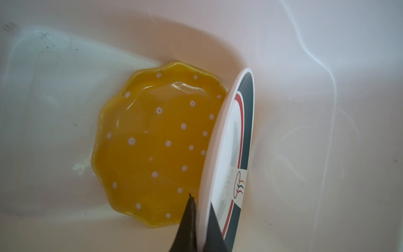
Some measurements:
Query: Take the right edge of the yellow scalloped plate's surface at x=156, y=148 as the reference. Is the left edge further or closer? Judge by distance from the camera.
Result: Closer
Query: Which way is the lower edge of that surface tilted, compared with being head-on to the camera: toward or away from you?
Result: Away
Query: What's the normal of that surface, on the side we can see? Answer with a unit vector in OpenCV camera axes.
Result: [0.43, 0.10, -0.90]
